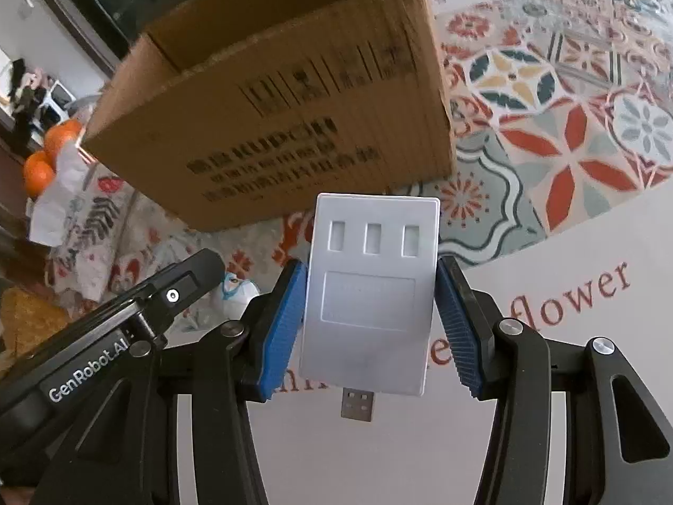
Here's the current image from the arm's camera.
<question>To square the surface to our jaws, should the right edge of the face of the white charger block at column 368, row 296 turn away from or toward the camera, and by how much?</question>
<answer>turn it 8 degrees away from the camera</answer>
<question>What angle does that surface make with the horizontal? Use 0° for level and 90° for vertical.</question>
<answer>17 degrees</answer>
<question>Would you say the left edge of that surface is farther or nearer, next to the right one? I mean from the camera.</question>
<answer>farther</answer>
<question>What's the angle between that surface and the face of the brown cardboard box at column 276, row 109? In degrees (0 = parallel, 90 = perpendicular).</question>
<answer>76 degrees</answer>
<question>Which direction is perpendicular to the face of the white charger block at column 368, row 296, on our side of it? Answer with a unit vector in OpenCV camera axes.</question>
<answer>x=-0.24, y=-0.09, z=-0.97</answer>
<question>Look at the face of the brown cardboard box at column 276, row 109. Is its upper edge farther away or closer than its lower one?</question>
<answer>closer</answer>
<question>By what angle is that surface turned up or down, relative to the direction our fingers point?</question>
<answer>42 degrees down</answer>
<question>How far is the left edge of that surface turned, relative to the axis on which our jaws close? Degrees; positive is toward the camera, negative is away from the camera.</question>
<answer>6</answer>
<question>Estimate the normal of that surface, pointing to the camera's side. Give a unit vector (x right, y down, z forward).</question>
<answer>x=0.05, y=0.93, z=-0.35</answer>
